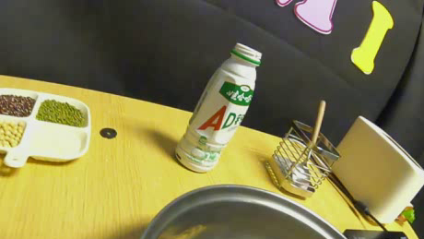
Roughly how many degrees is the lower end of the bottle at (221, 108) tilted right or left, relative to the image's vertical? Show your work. Ends: lower (189, 168); upper (249, 47)
Result: Left by 26°
